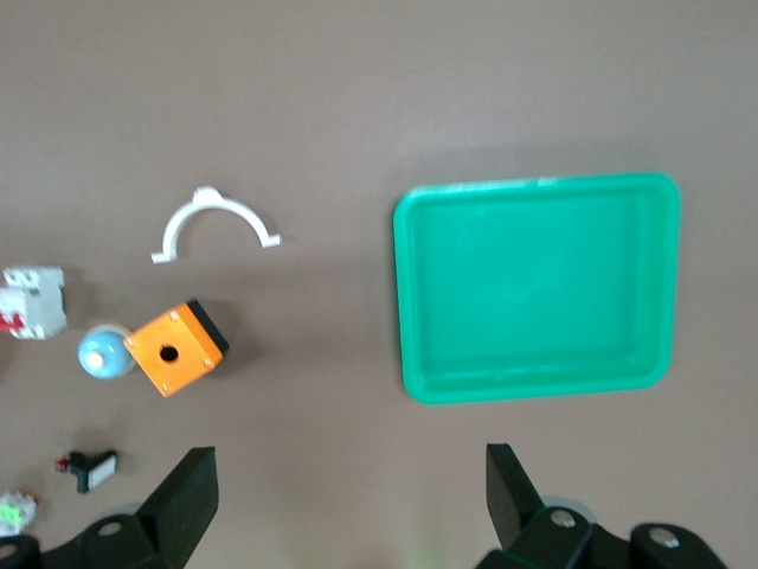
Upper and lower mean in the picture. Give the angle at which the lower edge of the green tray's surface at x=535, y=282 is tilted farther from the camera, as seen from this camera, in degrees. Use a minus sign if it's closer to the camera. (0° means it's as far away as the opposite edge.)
12
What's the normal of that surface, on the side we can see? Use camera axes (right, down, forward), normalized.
[0.01, 0.20, -0.98]
